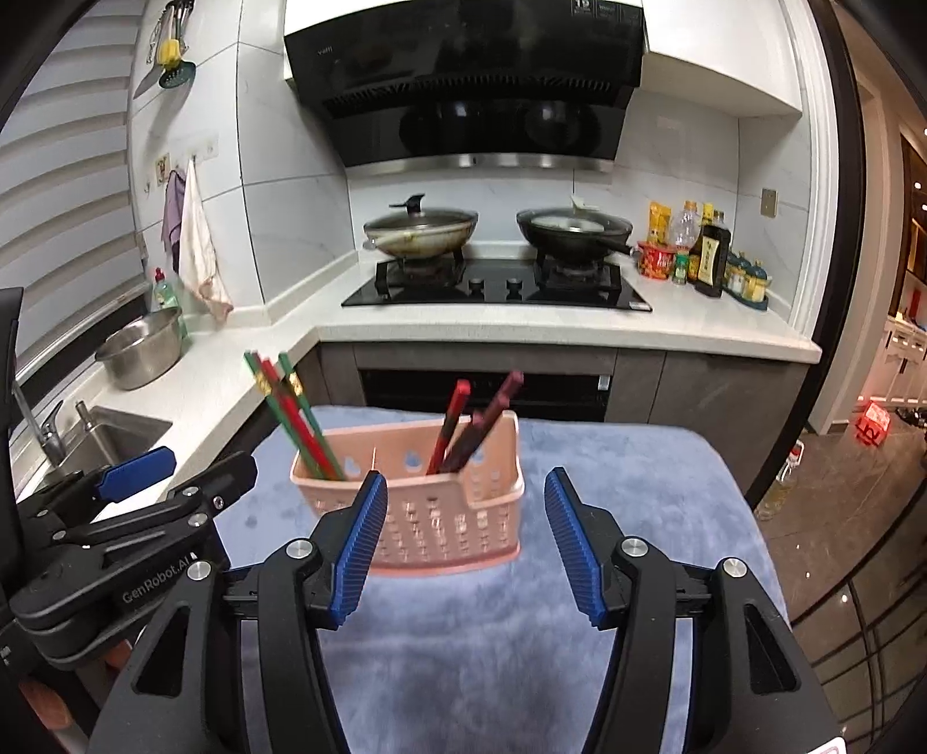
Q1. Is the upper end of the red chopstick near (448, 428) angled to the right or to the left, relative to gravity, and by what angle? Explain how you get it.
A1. Ends: upper (466, 380); lower (430, 476)
Axis, lower to upper (right, down, forward): [0.28, -0.76, -0.59]
Up: [-0.07, -0.86, -0.51]
Result: 19 degrees right.

